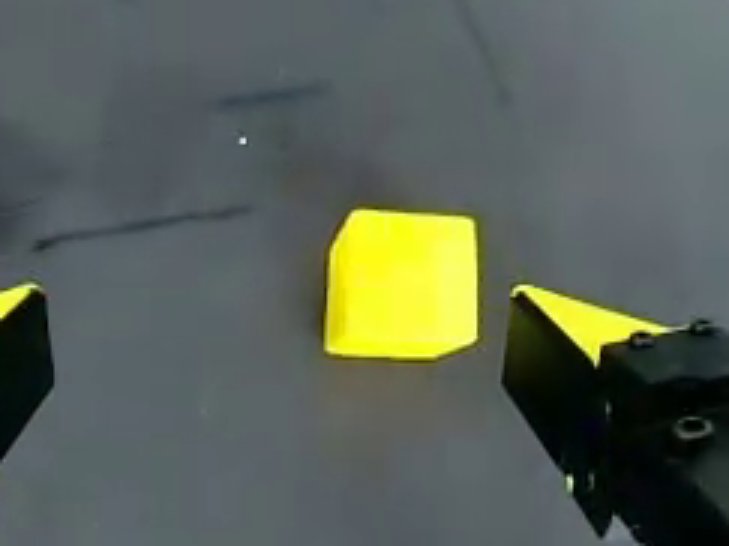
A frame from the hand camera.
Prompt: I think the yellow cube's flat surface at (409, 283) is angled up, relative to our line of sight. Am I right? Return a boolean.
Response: true

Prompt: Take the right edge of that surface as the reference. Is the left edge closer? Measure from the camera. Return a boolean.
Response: true

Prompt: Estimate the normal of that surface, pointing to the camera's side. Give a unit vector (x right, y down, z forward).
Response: (0.18, -0.18, -0.97)

